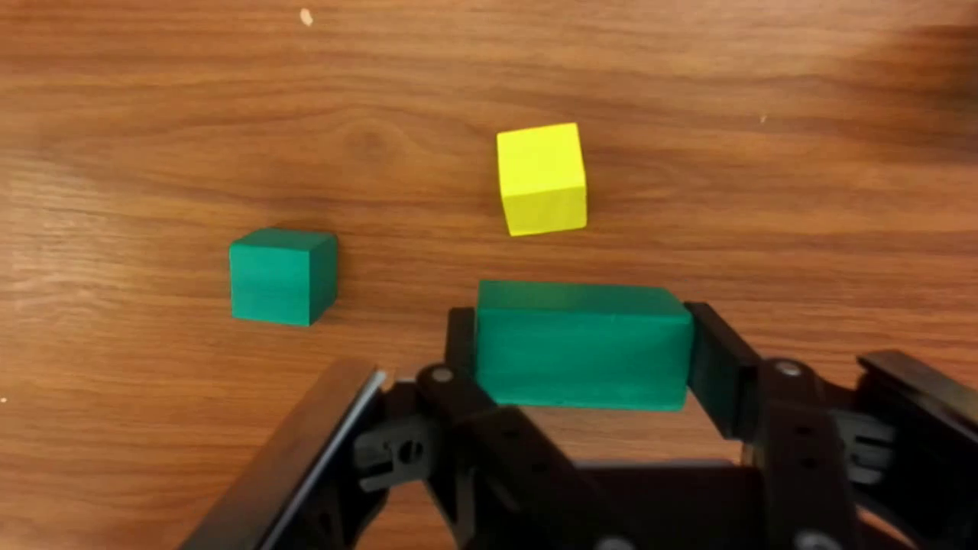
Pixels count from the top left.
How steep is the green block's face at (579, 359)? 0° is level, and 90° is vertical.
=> 5 deg
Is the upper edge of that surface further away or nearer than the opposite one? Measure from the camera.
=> Nearer
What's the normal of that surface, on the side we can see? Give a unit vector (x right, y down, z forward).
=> [-0.06, 0.18, -0.98]
